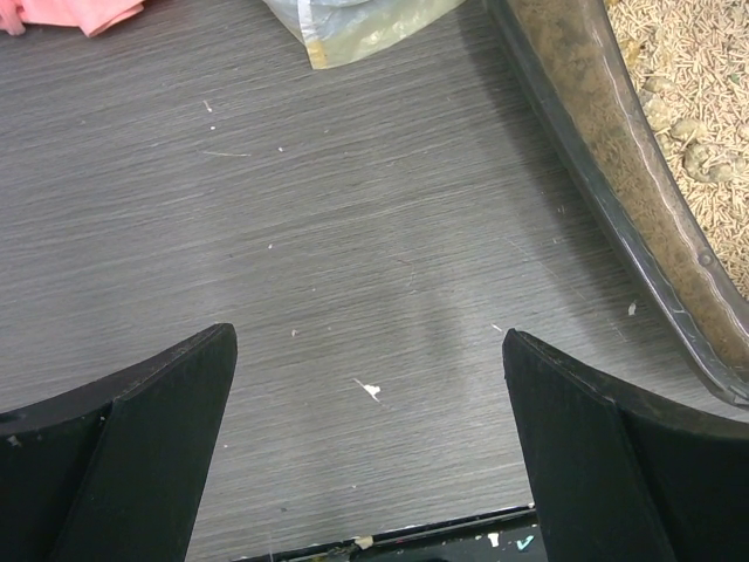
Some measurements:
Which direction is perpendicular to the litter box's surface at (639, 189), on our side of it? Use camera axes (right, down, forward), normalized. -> (-0.86, 0.42, -0.30)
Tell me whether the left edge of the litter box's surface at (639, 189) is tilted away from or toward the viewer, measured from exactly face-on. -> away
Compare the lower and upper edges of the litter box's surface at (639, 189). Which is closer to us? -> upper
